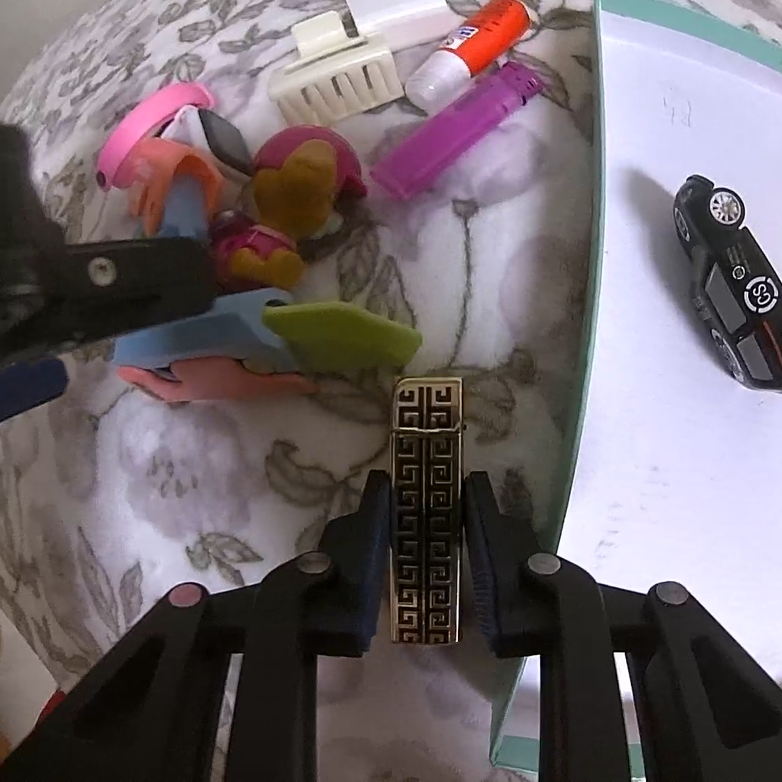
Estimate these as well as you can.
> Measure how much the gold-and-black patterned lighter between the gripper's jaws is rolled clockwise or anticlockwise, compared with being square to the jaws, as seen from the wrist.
0 degrees
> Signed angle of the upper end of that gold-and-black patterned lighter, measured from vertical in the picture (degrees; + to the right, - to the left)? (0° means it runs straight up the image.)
0
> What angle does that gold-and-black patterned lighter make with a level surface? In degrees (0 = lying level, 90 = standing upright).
0 degrees
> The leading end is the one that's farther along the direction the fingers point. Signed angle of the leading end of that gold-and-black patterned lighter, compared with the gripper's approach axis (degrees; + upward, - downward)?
66
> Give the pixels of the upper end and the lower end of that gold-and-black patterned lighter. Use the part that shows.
column 427, row 378 and column 427, row 644
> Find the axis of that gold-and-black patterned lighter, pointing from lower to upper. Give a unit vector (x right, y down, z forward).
x=0.01, y=-0.99, z=0.11
